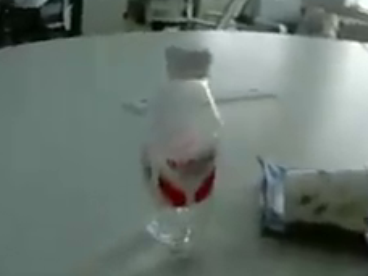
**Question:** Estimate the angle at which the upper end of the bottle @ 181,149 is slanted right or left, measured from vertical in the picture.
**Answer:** right by 5°

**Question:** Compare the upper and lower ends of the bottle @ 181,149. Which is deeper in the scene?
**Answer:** the lower end

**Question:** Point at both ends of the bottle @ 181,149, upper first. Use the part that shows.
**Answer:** 193,49 and 175,250

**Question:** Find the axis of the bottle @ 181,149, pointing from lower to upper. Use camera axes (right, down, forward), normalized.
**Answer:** (0.09, -0.94, -0.32)

